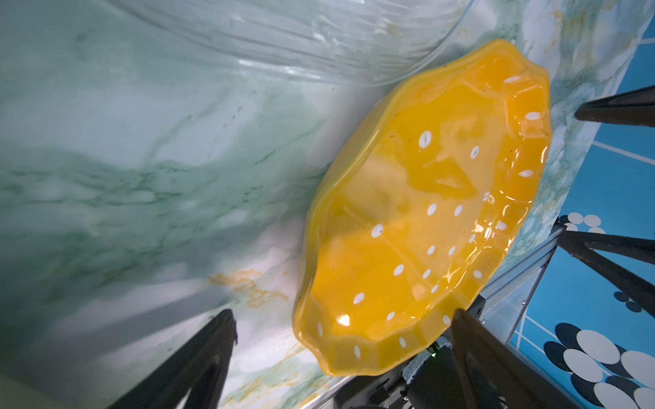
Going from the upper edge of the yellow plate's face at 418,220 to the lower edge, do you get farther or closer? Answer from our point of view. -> Farther.
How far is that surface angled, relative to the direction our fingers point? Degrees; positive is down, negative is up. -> 1
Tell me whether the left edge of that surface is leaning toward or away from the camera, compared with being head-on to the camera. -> Toward.
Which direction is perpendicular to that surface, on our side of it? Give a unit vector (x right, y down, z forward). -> (0.44, 0.45, -0.78)
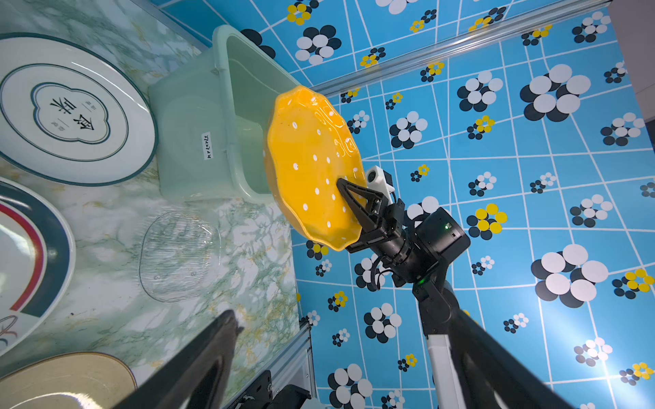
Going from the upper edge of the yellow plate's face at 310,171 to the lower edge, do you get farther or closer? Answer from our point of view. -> Closer.
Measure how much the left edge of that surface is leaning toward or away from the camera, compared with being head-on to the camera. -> Toward by 46°.
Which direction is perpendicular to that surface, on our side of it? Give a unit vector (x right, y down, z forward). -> (0.74, -0.16, -0.65)
